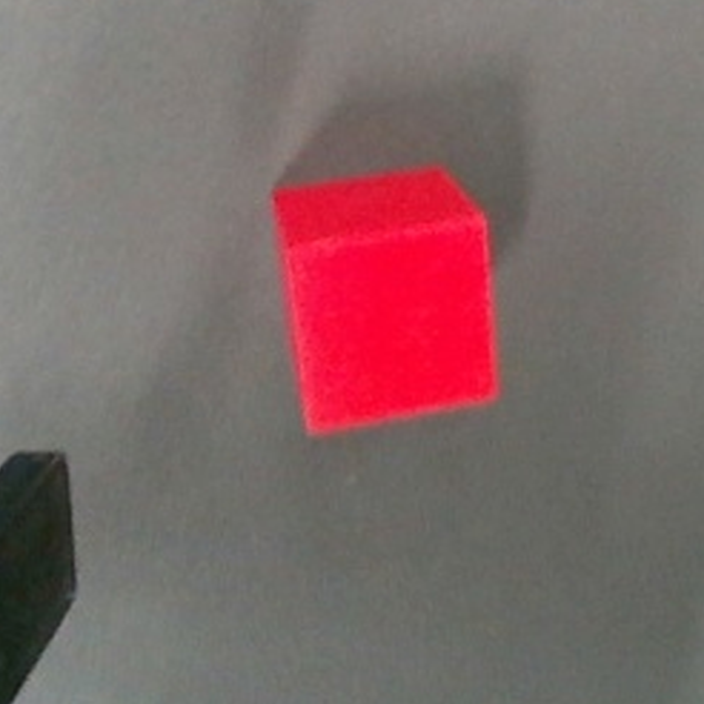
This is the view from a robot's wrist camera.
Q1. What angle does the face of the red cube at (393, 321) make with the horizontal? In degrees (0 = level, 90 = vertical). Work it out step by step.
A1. Normal (right, down, forward): (0.14, 0.41, -0.90)
Up: (0.15, 0.39, -0.91)
Result: 1 degree

